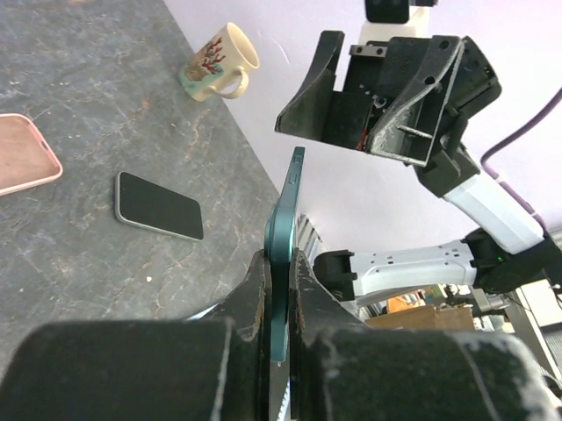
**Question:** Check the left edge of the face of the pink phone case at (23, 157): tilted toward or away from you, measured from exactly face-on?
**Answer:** toward me

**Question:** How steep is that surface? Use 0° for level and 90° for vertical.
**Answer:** 1 degree

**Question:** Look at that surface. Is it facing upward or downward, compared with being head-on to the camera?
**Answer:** upward

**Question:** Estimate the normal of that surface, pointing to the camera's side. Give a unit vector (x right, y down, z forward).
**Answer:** [0.83, -0.38, -0.42]

